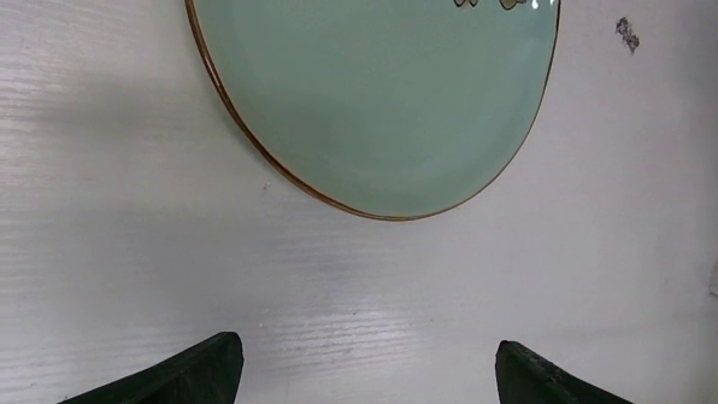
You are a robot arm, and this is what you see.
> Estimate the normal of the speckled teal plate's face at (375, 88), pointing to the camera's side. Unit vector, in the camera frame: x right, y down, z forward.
x=0.46, y=0.13, z=-0.88
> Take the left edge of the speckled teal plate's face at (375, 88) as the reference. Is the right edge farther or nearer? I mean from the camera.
farther
